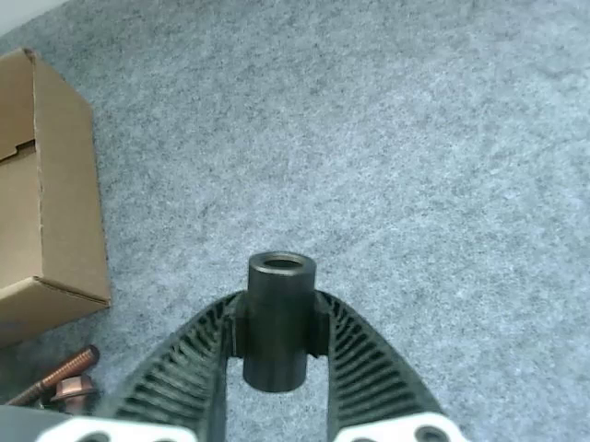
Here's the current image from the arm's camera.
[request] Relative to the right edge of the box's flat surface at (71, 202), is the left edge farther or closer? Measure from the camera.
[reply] closer
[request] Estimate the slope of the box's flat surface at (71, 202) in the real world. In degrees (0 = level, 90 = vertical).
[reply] 89 deg
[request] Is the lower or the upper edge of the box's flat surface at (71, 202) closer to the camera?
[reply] lower
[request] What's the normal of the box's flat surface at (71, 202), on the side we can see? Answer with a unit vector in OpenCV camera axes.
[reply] [0.94, -0.34, -0.07]
